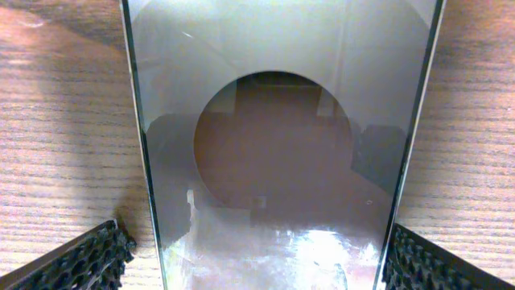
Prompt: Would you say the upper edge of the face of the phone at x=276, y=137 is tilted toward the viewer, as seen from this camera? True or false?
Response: true

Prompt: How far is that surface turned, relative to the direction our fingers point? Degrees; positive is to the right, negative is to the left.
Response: 0

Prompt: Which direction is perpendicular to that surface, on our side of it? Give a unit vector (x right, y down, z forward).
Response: x=-0.01, y=0.32, z=-0.95

